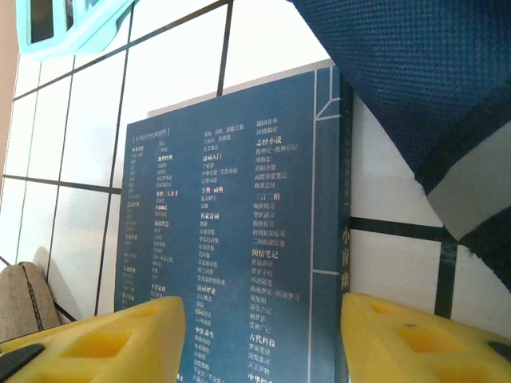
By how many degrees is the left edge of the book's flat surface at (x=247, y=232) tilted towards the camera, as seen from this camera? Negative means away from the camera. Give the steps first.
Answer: Normal (right, down, forward): [-0.61, -0.09, -0.78]
Result: -39
